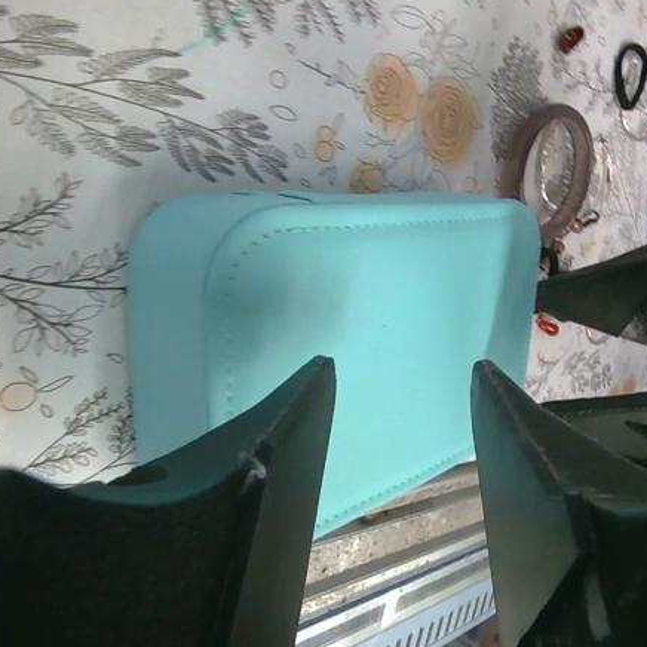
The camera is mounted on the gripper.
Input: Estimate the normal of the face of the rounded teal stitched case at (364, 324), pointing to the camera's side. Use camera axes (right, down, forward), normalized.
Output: [0.62, 0.24, -0.75]
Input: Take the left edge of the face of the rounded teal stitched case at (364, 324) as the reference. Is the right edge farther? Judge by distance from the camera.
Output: yes
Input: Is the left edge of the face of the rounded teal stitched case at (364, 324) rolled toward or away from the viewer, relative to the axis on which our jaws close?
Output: toward
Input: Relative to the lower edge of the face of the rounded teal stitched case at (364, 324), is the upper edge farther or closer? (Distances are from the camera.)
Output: closer
